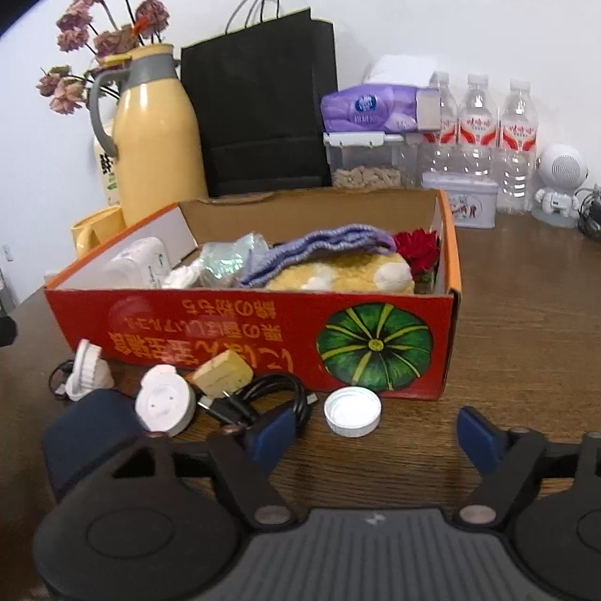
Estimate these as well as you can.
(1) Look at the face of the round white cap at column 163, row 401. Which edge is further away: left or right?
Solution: Left.
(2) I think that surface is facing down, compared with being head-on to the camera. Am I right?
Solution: No.
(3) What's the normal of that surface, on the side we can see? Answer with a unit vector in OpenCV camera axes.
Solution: x=-0.17, y=-0.69, z=-0.70
